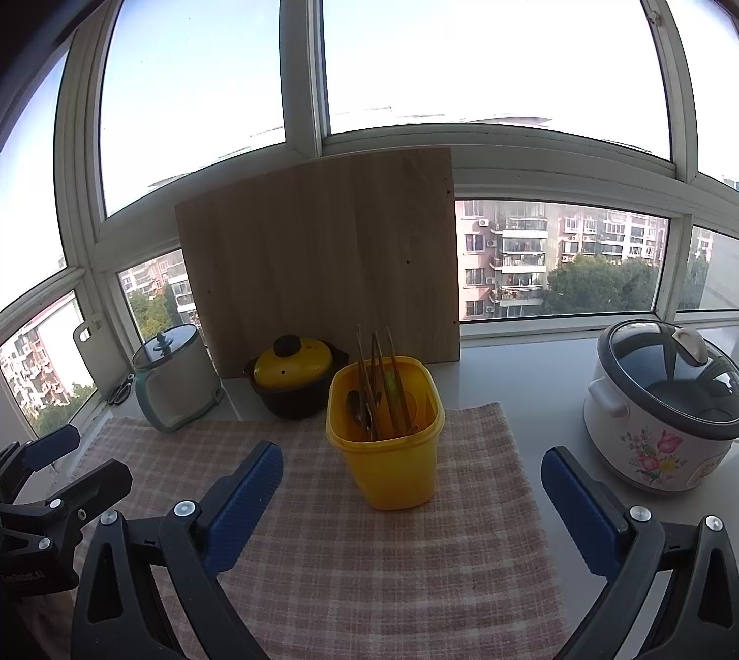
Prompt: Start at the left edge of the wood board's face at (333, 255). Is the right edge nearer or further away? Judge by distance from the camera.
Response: nearer

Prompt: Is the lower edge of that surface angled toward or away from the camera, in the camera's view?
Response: away

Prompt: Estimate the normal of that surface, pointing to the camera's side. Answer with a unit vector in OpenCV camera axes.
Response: [-0.09, 0.40, -0.91]

